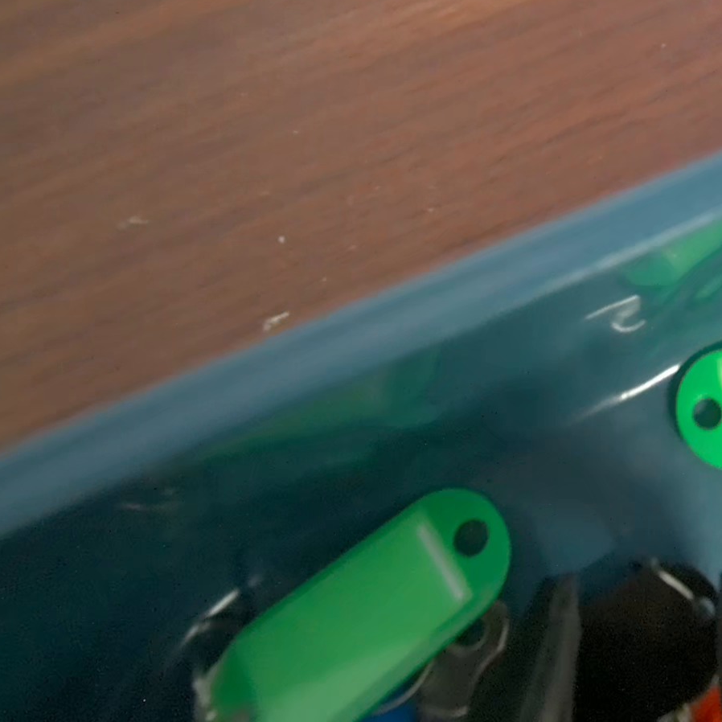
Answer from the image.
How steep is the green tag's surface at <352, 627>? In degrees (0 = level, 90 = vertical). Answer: 3°
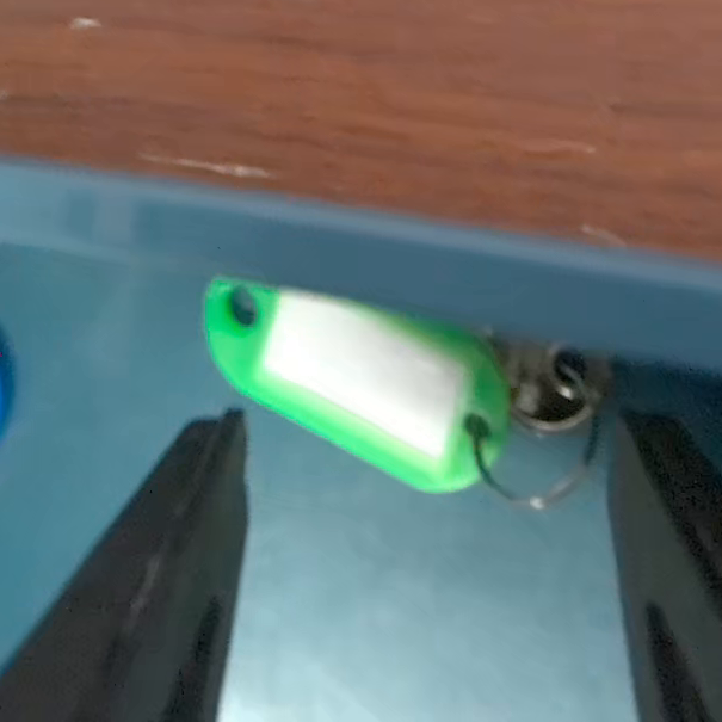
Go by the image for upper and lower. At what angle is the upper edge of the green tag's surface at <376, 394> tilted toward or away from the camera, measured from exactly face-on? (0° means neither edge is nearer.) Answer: 21° toward
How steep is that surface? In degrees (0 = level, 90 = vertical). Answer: 4°
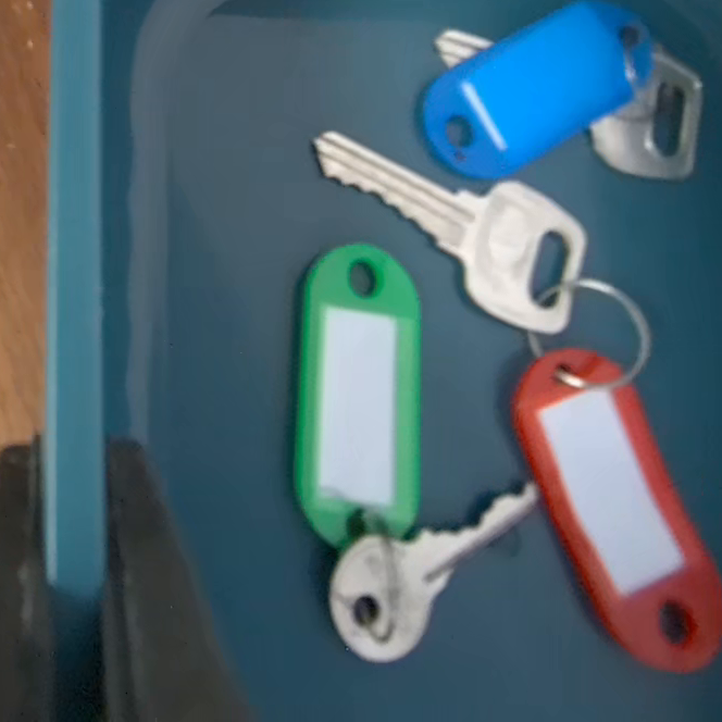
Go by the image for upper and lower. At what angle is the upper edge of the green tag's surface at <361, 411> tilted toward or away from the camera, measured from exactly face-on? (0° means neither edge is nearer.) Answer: 6° toward
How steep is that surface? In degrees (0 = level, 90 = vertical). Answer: 3°
